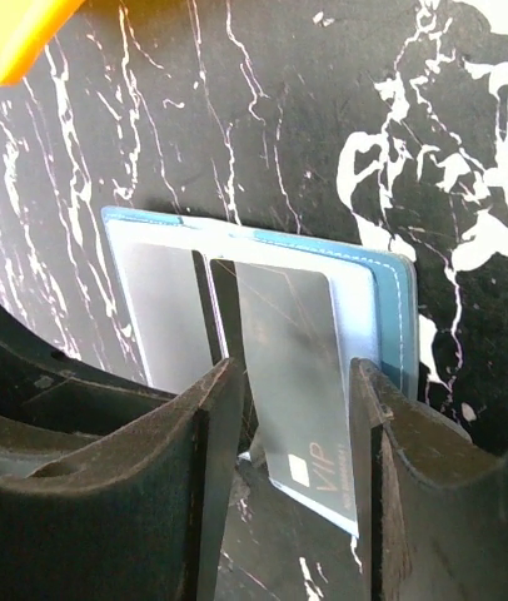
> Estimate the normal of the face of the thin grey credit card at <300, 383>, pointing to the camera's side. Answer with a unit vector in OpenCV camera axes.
(-0.74, 0.35, -0.57)
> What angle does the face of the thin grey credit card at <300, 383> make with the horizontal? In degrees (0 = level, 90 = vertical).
4°.
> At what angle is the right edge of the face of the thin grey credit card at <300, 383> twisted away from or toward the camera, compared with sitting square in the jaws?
Toward by 43°.
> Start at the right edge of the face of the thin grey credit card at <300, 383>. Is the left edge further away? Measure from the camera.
Yes.
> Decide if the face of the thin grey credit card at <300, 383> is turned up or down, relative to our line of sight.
Down.
